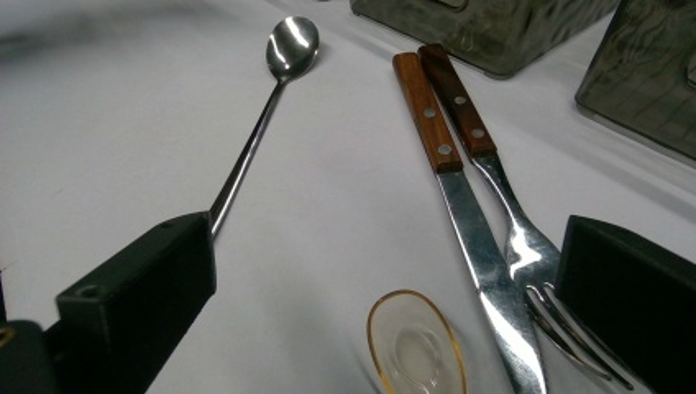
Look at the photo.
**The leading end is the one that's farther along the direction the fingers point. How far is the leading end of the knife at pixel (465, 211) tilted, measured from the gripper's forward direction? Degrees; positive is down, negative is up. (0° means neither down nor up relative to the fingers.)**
-36

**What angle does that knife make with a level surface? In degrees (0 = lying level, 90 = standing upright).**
4 degrees

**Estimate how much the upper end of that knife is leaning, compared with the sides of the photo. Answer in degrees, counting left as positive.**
22

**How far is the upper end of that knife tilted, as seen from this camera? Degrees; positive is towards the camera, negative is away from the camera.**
-36

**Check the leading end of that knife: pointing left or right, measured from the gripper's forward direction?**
left

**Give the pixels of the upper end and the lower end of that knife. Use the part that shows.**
(402, 52) and (537, 393)

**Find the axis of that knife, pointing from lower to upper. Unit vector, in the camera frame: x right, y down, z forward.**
[-0.14, -0.80, 0.58]

